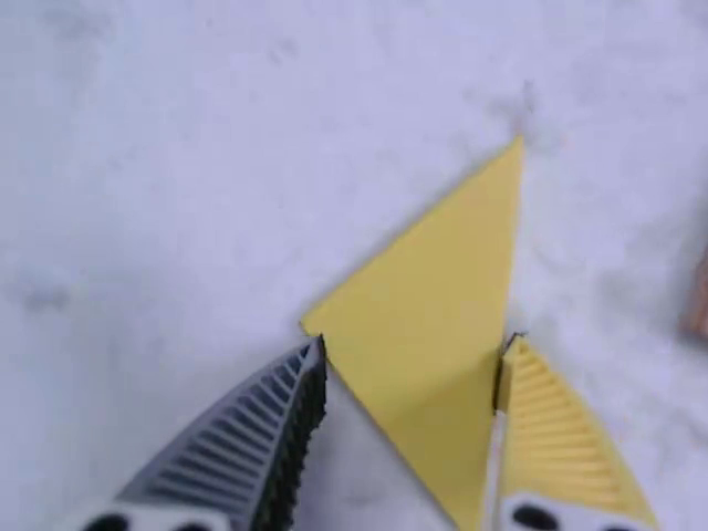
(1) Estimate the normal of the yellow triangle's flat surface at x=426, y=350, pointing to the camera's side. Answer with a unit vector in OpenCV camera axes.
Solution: [-0.18, 0.03, -0.98]
